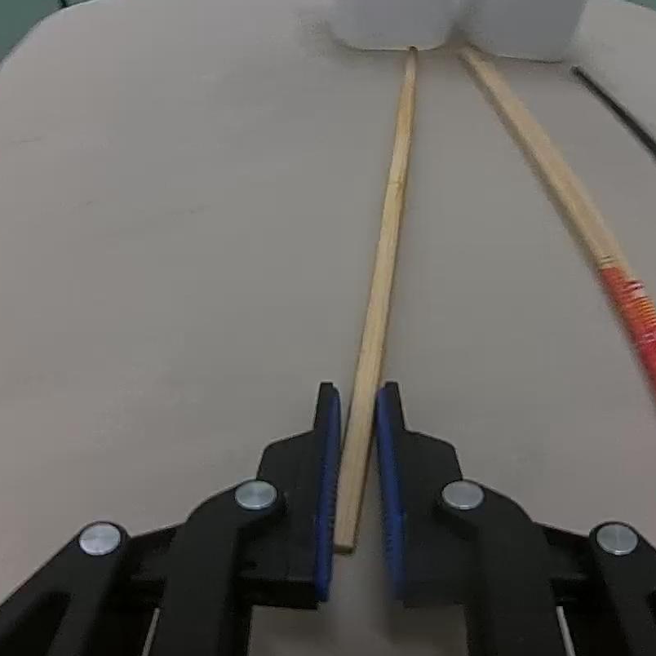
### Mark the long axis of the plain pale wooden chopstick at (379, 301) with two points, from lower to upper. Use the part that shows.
(339, 552) and (415, 48)

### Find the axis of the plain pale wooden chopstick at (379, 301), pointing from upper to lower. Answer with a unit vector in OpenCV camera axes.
(-0.18, 0.84, -0.52)

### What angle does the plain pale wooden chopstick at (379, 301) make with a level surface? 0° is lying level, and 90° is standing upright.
1°.

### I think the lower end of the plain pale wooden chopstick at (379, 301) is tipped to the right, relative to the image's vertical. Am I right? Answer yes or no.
No.

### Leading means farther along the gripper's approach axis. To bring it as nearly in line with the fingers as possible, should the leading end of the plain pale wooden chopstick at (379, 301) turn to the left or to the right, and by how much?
Turn it to the left by 11°.

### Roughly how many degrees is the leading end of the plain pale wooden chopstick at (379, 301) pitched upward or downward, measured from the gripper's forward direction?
Upward by 37°.

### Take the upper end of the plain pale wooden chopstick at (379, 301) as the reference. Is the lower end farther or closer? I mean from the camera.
Closer.

